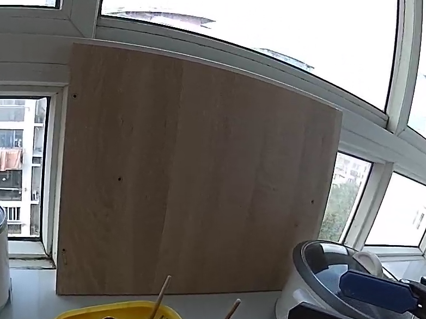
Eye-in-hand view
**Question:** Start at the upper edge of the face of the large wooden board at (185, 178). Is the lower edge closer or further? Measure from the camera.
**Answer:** Further

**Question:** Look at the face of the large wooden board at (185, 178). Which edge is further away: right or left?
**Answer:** Right

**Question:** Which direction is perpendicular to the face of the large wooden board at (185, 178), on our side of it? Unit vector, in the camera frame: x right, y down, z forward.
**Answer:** x=0.46, y=0.14, z=-0.87

